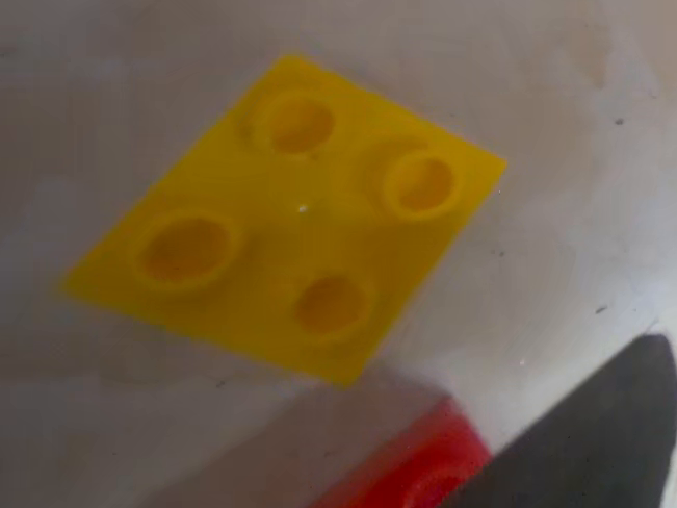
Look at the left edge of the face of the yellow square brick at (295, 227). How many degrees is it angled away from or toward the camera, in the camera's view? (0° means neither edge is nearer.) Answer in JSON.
{"direction": "away", "degrees": 4}
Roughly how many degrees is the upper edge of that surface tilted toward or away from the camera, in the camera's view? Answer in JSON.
{"direction": "away", "degrees": 2}
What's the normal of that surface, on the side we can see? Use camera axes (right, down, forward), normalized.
x=-0.04, y=0.00, z=-1.00
